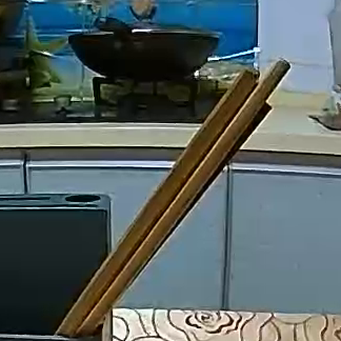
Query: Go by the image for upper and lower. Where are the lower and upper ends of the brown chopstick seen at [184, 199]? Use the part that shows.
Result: [78, 337] and [287, 62]
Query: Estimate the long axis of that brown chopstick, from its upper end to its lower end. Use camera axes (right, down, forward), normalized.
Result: x=-0.59, y=0.79, z=0.17
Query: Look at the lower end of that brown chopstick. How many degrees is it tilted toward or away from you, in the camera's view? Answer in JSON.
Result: {"direction": "away", "degrees": 12}
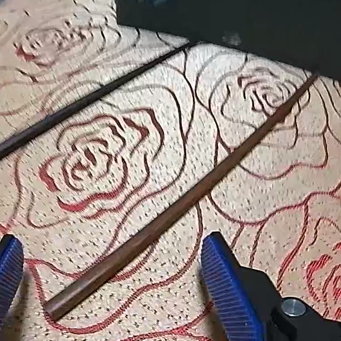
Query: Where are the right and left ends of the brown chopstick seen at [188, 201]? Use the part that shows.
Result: [317, 75] and [47, 314]
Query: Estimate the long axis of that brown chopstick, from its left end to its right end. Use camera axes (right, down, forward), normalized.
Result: x=0.66, y=-0.51, z=0.56
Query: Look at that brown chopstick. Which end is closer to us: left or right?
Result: Left.
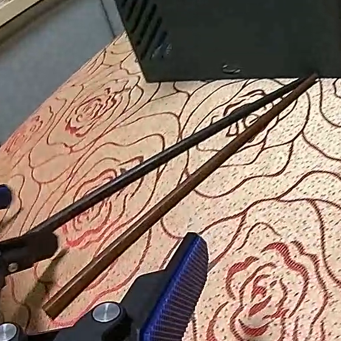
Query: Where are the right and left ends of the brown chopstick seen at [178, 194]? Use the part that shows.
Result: [318, 77] and [46, 314]
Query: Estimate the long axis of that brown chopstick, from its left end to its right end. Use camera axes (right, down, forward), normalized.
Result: x=0.75, y=-0.60, z=0.28
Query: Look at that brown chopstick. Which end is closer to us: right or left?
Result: Left.
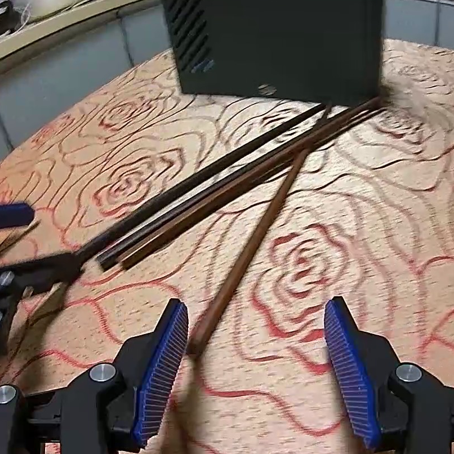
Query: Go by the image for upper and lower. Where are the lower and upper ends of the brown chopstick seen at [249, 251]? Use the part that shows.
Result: [189, 355] and [307, 147]
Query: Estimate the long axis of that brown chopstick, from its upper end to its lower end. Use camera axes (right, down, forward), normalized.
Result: x=-0.44, y=0.66, z=-0.61
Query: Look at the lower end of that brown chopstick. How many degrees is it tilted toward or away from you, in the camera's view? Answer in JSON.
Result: {"direction": "toward", "degrees": 41}
